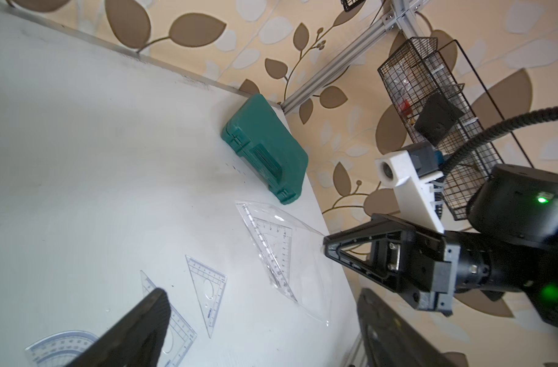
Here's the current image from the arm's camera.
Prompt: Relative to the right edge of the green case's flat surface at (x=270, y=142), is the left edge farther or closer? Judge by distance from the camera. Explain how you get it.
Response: Normal (right, down, forward): x=0.73, y=-0.36, z=-0.58
Result: closer

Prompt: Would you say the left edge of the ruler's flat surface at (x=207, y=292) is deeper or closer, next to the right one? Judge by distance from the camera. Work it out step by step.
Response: Normal (right, down, forward): x=0.74, y=-0.38, z=-0.56
Result: closer

